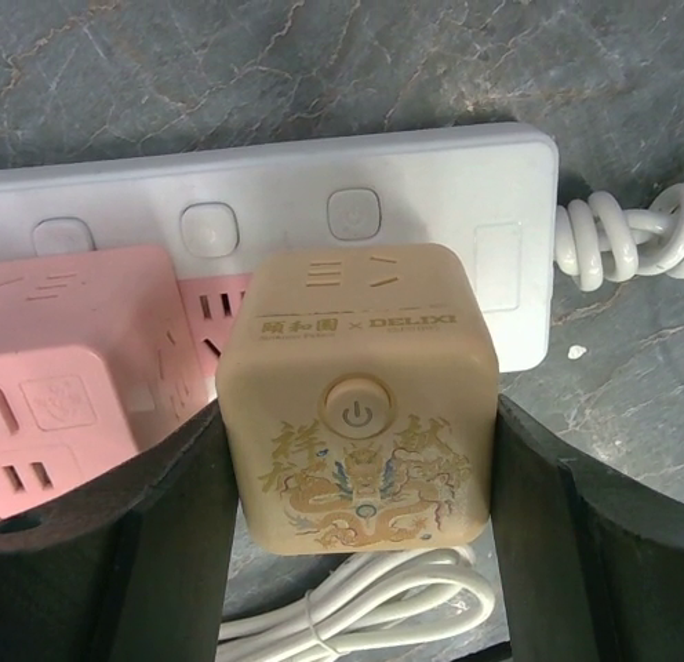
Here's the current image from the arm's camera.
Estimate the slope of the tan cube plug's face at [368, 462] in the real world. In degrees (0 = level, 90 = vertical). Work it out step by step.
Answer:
Normal (right, down, forward): (-0.01, 0.35, -0.94)
Up: (0.03, 0.44, -0.90)
Result: 6°
